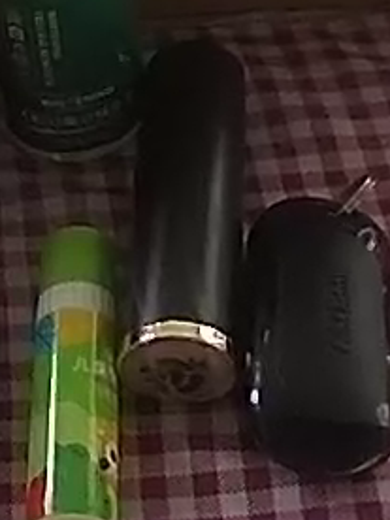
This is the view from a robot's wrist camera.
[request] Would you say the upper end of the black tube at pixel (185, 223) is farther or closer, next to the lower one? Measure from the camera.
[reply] farther
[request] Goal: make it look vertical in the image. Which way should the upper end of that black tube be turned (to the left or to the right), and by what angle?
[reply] turn it left by 5°
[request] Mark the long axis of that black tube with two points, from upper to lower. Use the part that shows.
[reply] (199, 39) and (170, 406)
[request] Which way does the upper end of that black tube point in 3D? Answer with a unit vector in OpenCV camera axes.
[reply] (0.06, -0.78, 0.63)
